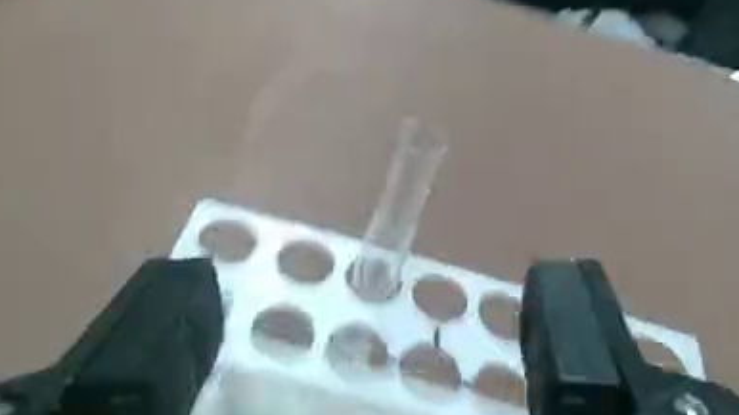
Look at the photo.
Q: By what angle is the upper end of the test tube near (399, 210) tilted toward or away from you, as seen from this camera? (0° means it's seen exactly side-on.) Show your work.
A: Ends: upper (429, 123); lower (367, 301)
Axis, lower to upper (right, down, forward): (0.19, -0.61, -0.77)
Result: 51° toward
